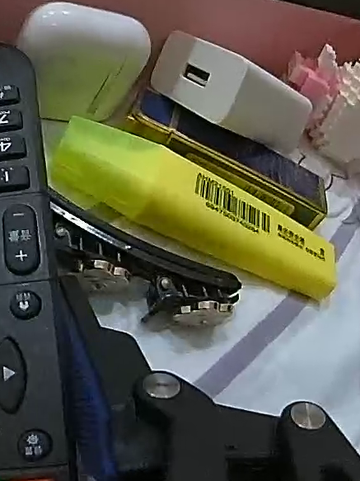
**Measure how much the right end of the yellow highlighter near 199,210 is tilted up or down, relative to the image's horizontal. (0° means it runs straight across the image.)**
Down by 26°

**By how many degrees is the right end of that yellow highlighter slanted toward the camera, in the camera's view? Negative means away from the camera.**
-19

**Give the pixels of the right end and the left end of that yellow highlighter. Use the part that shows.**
337,281 and 57,142

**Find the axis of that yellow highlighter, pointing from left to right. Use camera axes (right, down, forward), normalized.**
(0.86, 0.41, 0.29)

